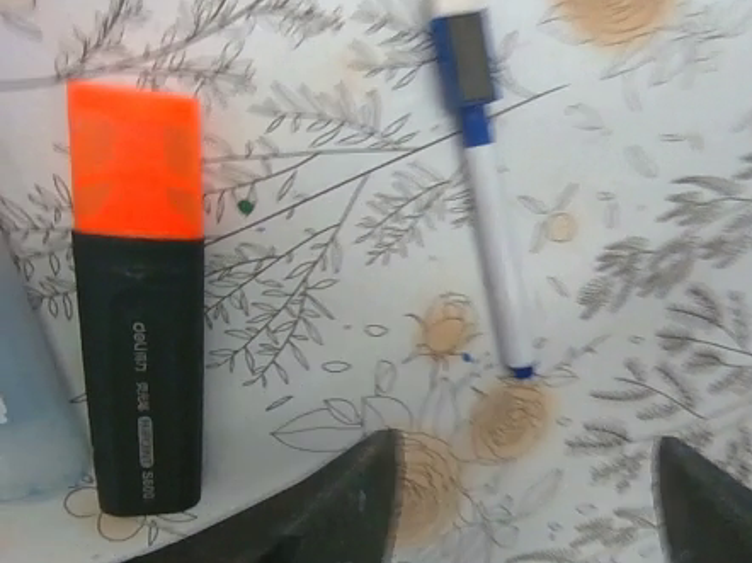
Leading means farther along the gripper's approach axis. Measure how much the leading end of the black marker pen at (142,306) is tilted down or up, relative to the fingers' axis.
57 deg up
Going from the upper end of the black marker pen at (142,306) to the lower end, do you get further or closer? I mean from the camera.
Further
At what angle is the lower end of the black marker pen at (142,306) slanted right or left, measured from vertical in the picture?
4 deg right
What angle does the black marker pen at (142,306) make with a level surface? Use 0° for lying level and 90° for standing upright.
2 deg
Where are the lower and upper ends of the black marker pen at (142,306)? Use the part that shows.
(157,514) and (128,84)
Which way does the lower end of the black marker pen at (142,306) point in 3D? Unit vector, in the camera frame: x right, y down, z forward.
x=-0.05, y=0.98, z=0.18
